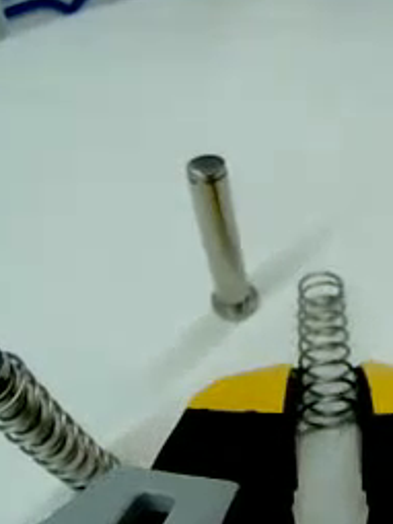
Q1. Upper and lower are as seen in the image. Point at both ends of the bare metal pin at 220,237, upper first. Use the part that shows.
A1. 202,155 and 240,319

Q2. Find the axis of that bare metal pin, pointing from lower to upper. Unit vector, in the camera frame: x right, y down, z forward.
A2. (-0.20, -0.71, -0.67)

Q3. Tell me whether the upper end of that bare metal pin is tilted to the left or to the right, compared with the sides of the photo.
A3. Left.

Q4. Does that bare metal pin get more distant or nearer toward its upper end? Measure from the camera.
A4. Nearer.

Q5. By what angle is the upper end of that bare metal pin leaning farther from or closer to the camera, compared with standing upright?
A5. Closer by 1 deg.

